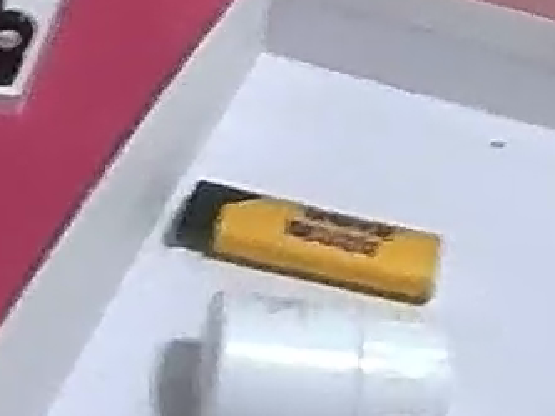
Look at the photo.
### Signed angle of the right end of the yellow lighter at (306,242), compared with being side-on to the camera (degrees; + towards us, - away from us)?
3

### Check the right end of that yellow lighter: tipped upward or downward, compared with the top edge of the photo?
down

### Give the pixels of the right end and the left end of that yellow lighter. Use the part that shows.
(437,272) and (176,210)

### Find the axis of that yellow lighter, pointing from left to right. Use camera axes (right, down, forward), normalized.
(0.97, 0.23, -0.08)

